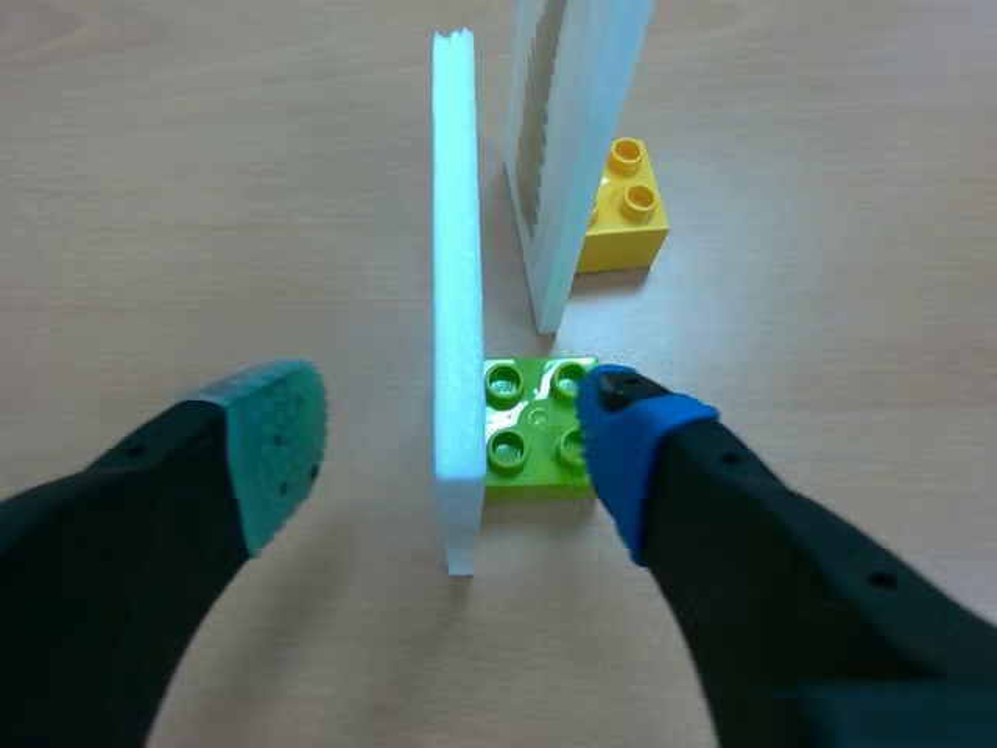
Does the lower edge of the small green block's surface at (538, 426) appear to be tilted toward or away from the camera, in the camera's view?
toward

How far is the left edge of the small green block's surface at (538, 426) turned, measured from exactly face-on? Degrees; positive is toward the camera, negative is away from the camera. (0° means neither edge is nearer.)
5

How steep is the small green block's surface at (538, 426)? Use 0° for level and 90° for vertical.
1°

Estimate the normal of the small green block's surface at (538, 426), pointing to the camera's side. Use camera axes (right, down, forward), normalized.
x=0.02, y=-0.36, z=-0.93

